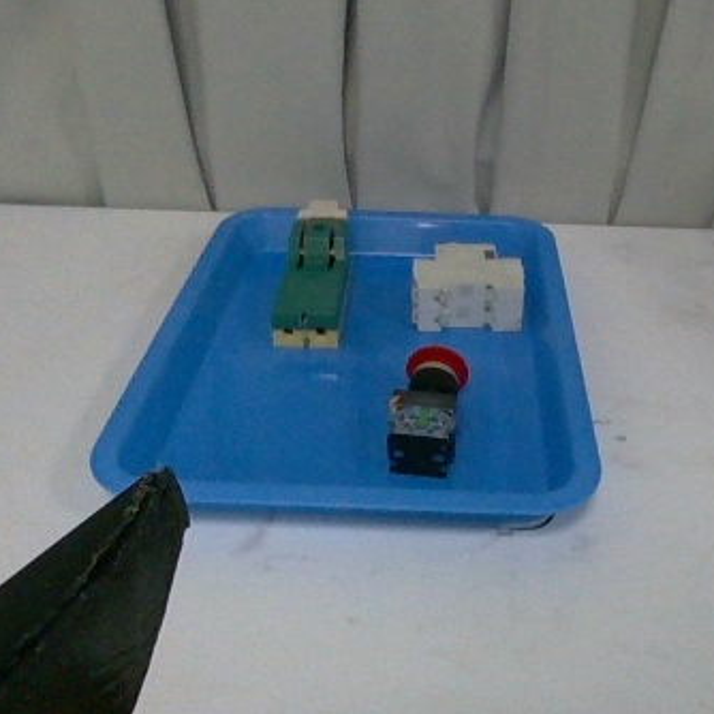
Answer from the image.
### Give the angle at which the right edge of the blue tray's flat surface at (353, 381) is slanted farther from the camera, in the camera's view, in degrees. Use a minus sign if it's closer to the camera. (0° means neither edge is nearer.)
-2

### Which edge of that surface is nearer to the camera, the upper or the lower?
lower

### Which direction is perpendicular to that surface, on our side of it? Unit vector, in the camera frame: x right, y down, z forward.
x=-0.02, y=-0.81, z=-0.58

